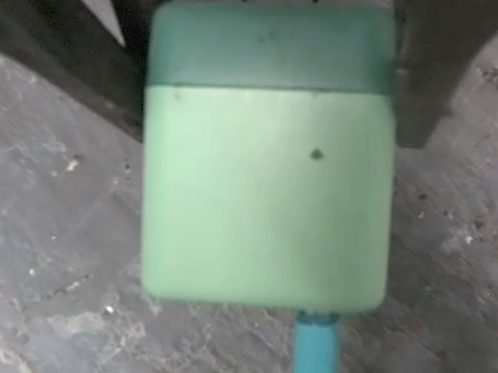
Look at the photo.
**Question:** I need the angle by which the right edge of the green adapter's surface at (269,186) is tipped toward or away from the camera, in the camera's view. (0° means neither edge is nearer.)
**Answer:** 6 degrees toward the camera.

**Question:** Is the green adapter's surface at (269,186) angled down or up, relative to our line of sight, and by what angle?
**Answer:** 5 degrees down.

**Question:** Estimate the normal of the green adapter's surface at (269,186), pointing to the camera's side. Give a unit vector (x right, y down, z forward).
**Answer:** [-0.14, 0.09, -0.99]

